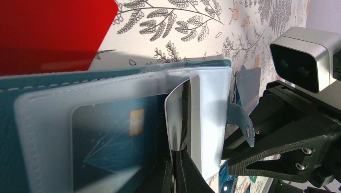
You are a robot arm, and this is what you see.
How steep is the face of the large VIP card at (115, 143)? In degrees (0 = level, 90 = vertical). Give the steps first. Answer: Normal (right, down, forward): x=0.77, y=0.14, z=-0.62
Up: x=0.74, y=0.15, z=-0.65
Result: 3 degrees
